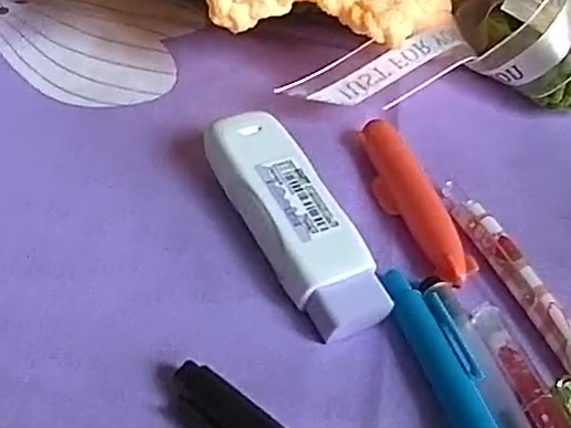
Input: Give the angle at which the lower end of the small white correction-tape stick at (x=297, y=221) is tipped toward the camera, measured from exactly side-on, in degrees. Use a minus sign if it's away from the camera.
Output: 28
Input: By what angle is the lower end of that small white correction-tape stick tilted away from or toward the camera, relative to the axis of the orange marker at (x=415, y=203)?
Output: 9 degrees away from the camera
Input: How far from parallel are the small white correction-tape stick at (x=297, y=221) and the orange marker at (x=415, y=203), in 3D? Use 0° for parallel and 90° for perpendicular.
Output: 11 degrees
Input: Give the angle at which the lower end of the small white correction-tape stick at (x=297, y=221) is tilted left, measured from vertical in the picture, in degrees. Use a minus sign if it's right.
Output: -31
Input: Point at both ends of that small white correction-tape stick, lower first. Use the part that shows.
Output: (x=362, y=332) and (x=230, y=112)
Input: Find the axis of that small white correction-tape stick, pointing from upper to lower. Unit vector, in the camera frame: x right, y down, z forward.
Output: (0.45, 0.76, -0.47)
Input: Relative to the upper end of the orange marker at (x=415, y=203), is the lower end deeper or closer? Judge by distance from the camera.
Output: closer
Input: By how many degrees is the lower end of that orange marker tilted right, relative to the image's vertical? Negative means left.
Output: 30
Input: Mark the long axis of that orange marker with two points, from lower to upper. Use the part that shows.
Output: (x=460, y=285) and (x=367, y=123)
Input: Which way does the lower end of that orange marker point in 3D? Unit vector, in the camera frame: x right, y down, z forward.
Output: (0.32, 0.73, -0.61)
